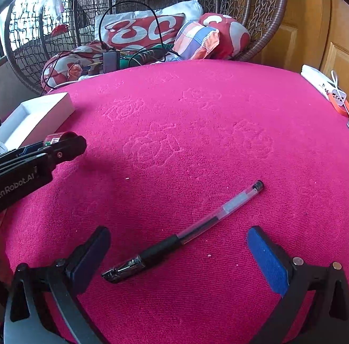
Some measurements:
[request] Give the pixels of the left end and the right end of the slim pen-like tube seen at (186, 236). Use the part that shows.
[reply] (104, 280) and (262, 182)
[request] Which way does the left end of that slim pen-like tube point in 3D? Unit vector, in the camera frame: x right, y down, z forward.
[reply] (-0.85, 0.45, -0.27)
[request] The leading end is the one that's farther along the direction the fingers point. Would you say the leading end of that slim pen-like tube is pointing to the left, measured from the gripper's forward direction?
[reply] Nope
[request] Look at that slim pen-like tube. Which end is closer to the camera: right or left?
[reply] Left
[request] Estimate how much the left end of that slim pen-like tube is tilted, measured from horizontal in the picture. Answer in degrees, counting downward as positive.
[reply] 32
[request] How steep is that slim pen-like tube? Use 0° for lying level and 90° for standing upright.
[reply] 3°
